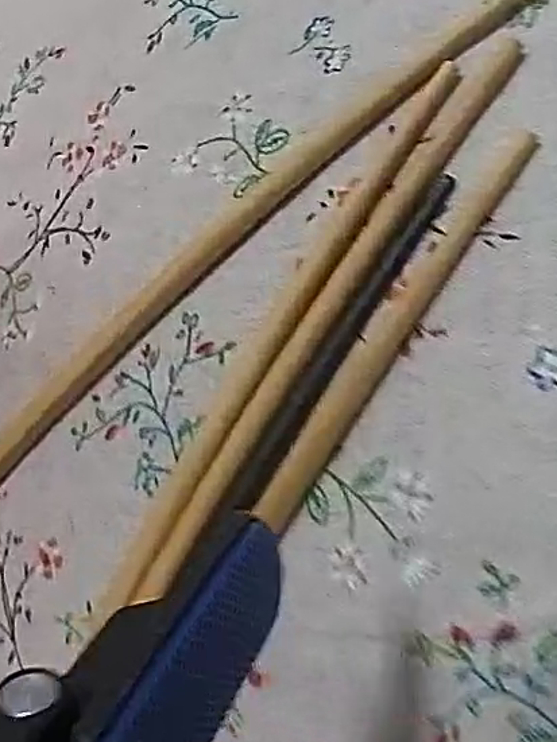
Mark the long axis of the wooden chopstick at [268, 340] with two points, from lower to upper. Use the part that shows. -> [103, 624] and [458, 68]
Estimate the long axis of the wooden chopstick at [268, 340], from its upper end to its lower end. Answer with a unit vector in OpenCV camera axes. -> (-0.54, 0.83, 0.12)
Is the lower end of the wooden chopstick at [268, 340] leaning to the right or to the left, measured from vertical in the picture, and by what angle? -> 33° to the left
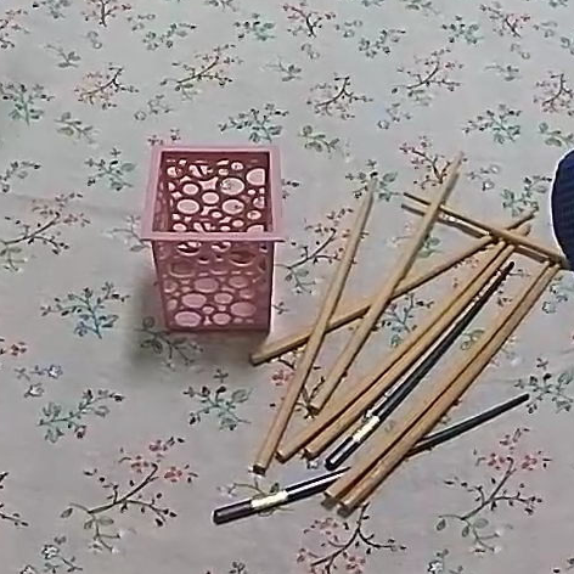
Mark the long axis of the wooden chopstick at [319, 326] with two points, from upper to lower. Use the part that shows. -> [375, 176] and [258, 473]
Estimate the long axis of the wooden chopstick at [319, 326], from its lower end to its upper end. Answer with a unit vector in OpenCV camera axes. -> (0.32, -0.76, 0.57)
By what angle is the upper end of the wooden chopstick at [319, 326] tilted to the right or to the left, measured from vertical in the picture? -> 21° to the right
